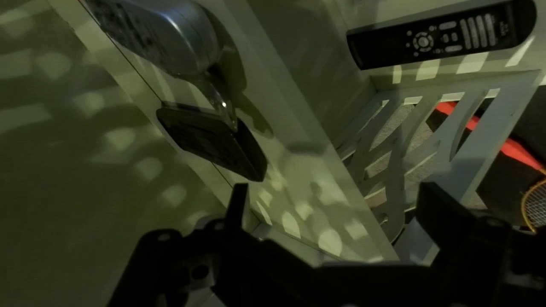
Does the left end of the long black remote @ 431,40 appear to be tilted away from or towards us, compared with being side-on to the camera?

away

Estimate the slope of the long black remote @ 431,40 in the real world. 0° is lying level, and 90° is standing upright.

2 degrees

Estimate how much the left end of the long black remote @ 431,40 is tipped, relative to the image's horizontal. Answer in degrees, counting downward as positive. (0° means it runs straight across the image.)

10

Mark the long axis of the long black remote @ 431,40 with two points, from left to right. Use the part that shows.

348,55 and 536,20

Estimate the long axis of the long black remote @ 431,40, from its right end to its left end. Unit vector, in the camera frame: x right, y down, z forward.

[-0.54, -0.12, 0.83]

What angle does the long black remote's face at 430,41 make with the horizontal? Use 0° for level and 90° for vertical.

4 degrees

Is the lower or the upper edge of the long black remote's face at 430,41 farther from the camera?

lower

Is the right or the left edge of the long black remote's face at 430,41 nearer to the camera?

right

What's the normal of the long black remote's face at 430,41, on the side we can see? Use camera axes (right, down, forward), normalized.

[-0.70, 0.61, -0.36]

